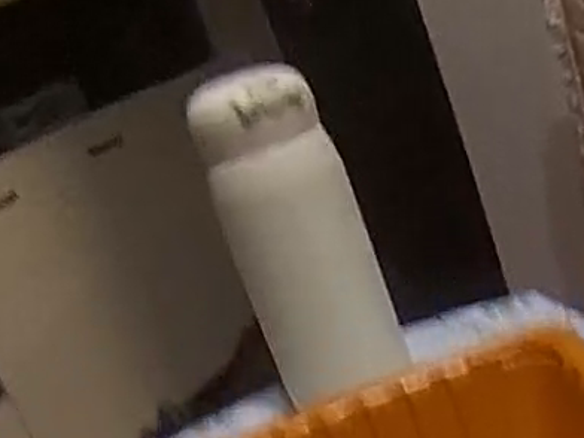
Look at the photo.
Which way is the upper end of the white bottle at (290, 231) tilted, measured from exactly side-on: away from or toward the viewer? Toward
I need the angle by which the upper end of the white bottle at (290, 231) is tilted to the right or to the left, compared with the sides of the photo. Left by 21°
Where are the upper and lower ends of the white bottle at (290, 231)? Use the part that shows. (230, 75) and (350, 389)
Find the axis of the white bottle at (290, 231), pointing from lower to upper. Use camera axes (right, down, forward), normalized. (-0.34, -0.92, -0.19)
